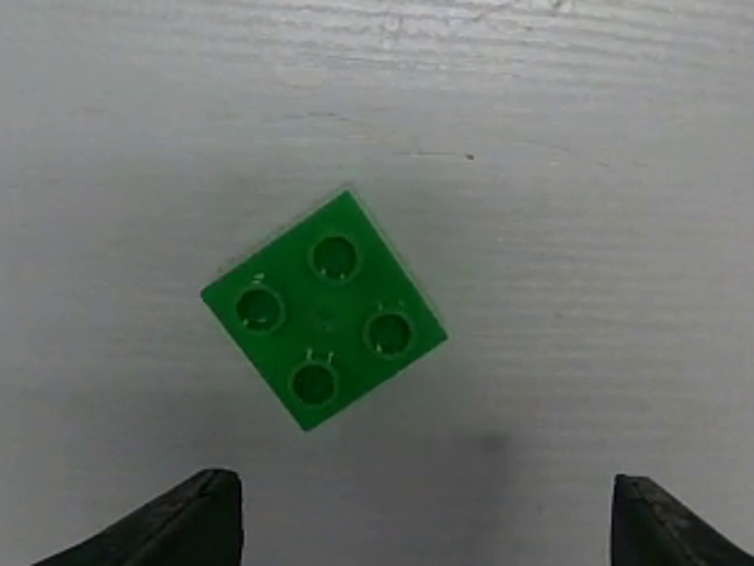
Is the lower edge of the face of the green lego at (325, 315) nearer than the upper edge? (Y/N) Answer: N
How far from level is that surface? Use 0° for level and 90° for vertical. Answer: 2°.
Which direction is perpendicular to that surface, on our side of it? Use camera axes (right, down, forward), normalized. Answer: [0.01, 0.21, -0.98]
